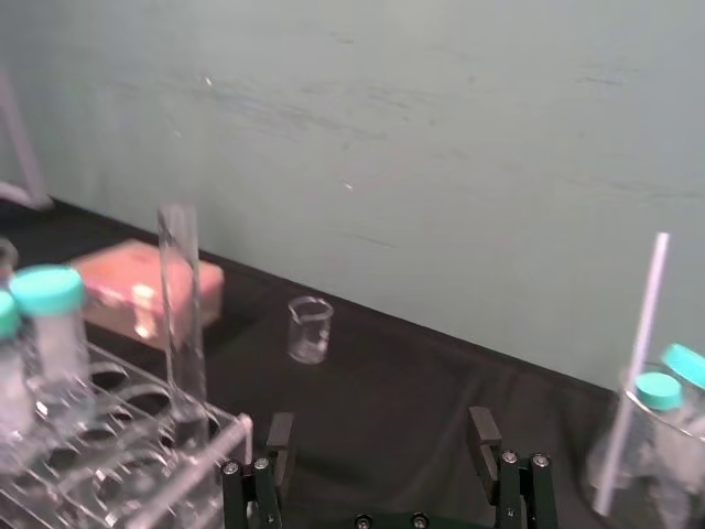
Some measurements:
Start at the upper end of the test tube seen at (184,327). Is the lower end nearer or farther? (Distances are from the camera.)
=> farther
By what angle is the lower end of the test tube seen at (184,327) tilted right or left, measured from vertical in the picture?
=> 3 degrees right
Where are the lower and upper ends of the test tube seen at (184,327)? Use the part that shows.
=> (192,456) and (178,204)
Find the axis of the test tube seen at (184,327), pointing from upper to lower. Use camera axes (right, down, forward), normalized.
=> x=-0.04, y=0.98, z=0.22
